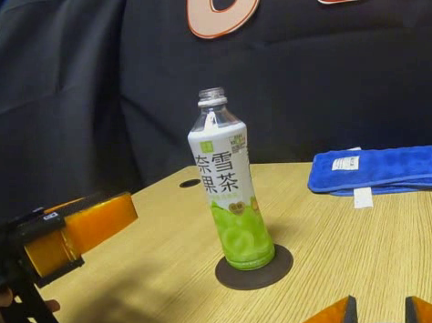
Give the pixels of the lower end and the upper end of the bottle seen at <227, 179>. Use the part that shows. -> <256, 268> and <209, 88>
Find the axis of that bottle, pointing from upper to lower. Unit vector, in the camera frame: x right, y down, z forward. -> [0.21, 0.94, 0.28]
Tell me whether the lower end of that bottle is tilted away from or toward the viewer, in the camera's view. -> Away from the viewer
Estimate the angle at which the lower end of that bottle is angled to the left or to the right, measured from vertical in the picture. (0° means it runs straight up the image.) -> 15 degrees to the right
